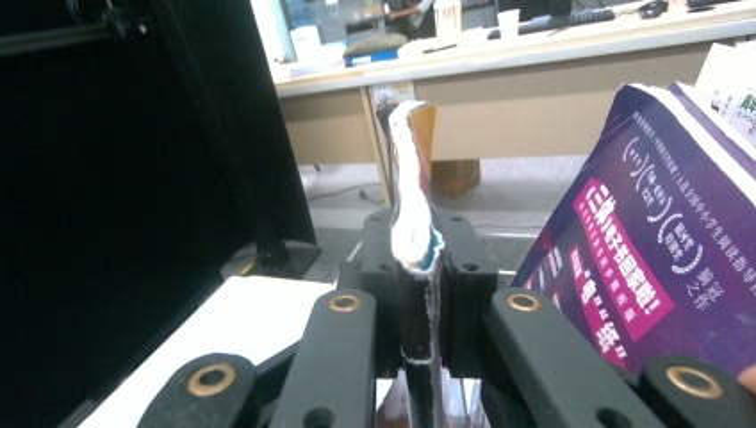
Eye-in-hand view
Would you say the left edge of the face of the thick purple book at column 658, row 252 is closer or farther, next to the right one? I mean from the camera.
farther

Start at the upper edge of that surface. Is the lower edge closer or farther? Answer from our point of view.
closer

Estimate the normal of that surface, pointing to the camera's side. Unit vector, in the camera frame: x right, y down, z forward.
x=-0.93, y=-0.37, z=0.09

